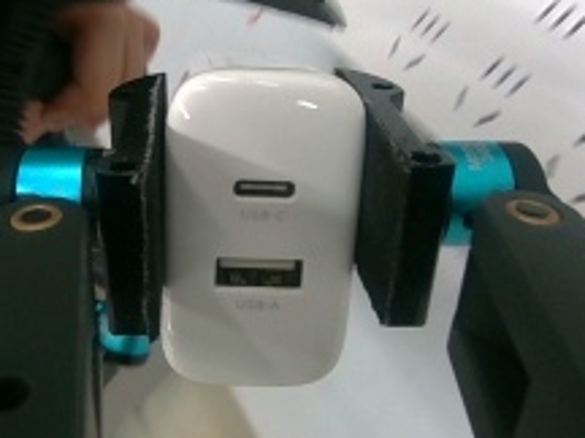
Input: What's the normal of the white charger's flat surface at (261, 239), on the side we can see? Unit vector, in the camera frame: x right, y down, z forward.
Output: [0.10, 0.33, -0.94]
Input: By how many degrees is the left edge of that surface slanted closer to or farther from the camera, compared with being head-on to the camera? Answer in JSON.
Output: {"direction": "closer", "degrees": 3}
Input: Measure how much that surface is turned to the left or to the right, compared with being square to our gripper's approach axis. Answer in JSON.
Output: {"direction": "left", "degrees": 3}
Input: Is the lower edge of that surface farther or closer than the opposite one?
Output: farther
